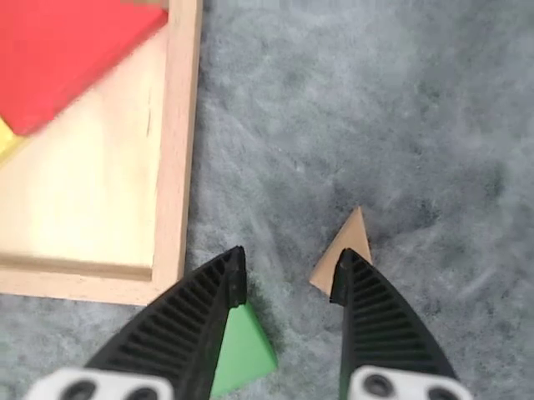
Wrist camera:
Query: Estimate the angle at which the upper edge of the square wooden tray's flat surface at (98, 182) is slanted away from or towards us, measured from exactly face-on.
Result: 4 deg towards
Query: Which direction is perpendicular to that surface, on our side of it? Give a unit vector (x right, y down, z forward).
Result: (-0.01, 0.10, -0.99)
